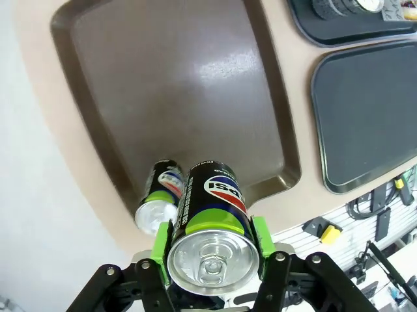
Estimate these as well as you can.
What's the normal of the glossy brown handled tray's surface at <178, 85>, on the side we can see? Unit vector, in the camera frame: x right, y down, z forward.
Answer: (0.08, 0.37, -0.92)
